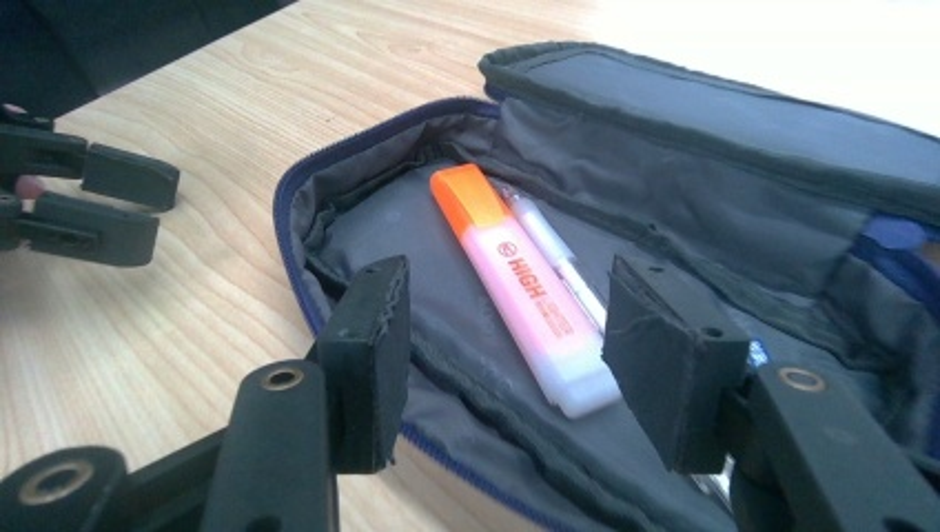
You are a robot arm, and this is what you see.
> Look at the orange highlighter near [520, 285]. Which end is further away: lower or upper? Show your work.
Ends: upper [445, 167]; lower [600, 410]
Axis, lower to upper (right, down, forward): x=-0.39, y=-0.69, z=0.61
Result: the upper end
